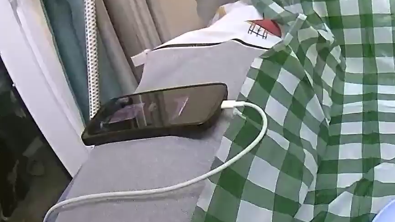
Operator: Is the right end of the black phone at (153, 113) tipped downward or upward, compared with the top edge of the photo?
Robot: Up.
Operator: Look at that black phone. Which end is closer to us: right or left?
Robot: Right.
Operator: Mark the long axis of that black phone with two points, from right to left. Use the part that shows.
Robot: (228, 102) and (80, 130)
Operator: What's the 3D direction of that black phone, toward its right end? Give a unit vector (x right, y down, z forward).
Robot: x=0.95, y=-0.09, z=-0.30
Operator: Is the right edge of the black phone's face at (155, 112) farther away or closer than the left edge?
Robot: Closer.
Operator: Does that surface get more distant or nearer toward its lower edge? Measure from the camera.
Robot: Nearer.
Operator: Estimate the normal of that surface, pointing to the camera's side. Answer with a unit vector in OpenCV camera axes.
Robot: x=-0.24, y=-0.82, z=-0.51
